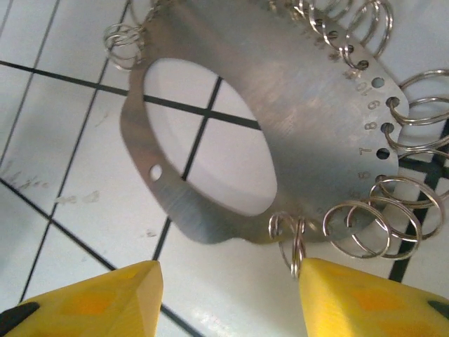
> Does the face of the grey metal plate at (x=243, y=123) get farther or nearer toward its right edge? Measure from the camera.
nearer
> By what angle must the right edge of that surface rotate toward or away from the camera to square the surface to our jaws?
turn it away from the camera by 28°
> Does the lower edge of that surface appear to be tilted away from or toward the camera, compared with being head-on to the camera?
toward the camera
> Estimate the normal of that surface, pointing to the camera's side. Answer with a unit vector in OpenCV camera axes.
(-0.48, -0.17, -0.86)
